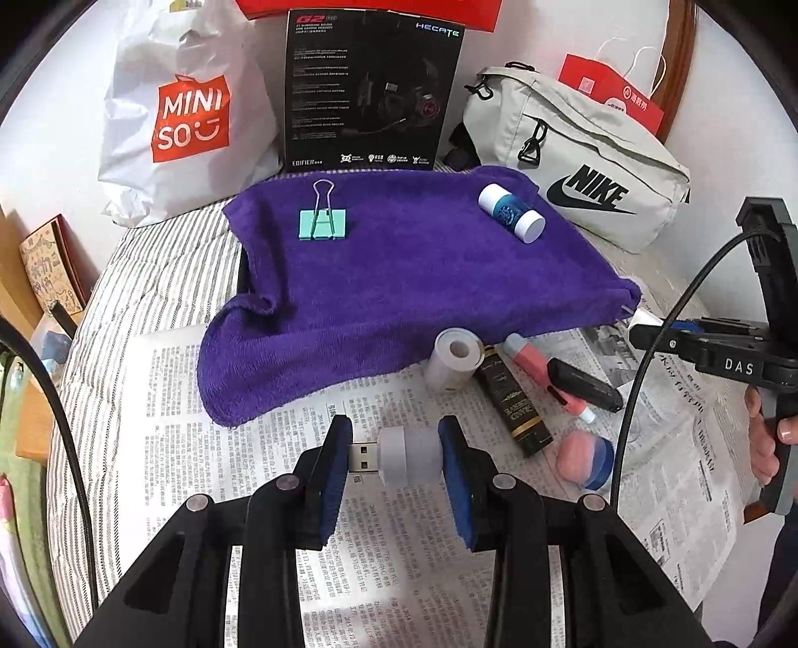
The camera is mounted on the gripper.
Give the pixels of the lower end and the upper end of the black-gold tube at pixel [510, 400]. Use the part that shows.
[539, 450] and [479, 351]

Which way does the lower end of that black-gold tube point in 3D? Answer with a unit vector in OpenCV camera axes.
x=0.39, y=0.73, z=-0.56

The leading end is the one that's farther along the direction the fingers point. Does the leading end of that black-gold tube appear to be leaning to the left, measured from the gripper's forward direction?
yep

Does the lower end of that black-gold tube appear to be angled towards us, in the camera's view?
yep

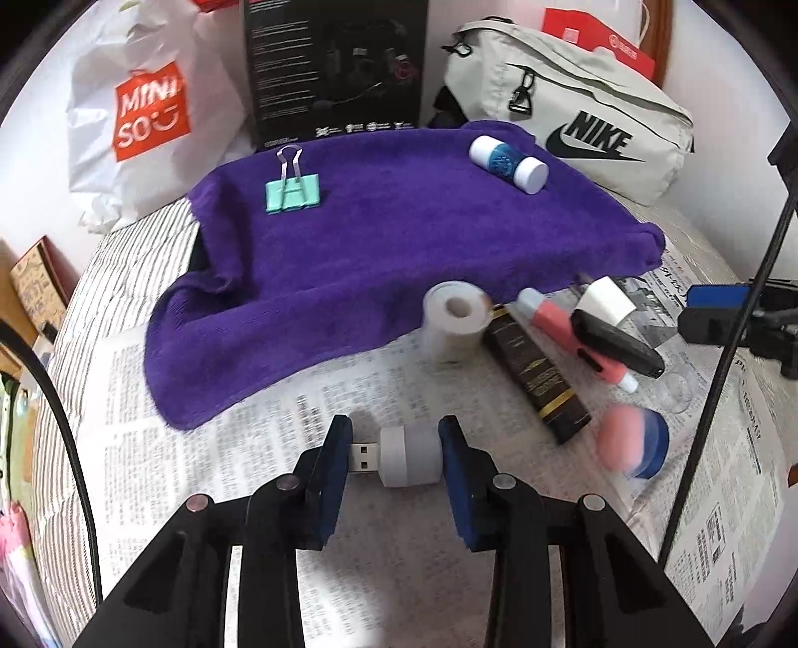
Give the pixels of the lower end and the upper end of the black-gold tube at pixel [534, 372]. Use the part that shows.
[580, 430] and [485, 315]

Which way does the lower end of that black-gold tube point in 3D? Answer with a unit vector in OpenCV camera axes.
x=0.49, y=0.68, z=-0.54

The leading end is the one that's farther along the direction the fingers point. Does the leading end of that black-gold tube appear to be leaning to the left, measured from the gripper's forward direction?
yep

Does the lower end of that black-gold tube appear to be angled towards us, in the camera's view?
yep

